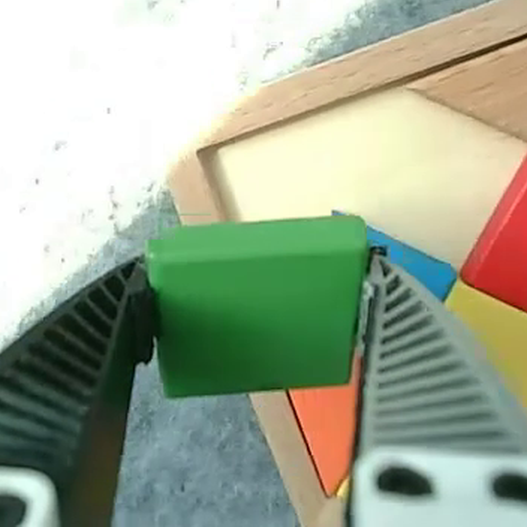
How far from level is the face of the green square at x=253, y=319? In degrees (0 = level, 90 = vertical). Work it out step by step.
Normal (right, down, forward): (0.06, 0.54, -0.84)
Up: (-0.06, 0.31, -0.95)
Result: 16 deg
